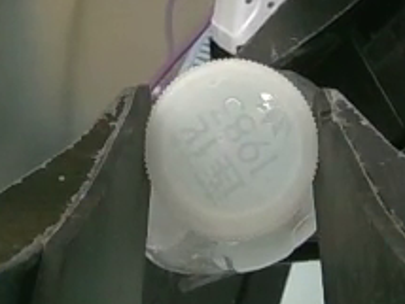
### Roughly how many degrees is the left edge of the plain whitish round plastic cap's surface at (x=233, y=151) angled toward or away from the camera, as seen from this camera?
toward the camera by 3°

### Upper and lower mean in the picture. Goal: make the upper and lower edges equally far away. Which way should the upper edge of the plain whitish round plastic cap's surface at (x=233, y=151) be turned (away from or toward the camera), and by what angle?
turn it toward the camera by 8°

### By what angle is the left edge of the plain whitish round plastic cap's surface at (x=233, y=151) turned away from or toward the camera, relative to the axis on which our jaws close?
toward the camera by 5°

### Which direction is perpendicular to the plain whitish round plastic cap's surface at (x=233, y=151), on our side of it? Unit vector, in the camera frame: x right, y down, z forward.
(0.02, -0.13, -0.99)

